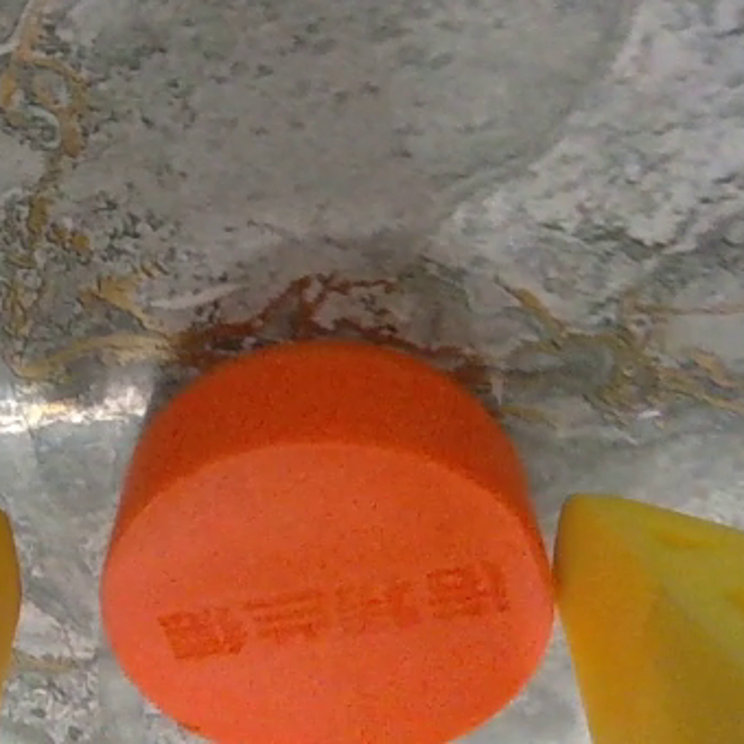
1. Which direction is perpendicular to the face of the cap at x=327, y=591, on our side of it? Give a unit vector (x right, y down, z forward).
(0.08, 0.52, -0.85)
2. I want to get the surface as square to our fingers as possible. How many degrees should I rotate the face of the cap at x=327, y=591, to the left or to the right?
turn it to the right by 1 deg
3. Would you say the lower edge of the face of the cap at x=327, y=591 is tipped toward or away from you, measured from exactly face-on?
away from me
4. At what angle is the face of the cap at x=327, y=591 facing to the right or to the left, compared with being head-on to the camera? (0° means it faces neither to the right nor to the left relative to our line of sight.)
to the right by 2 deg
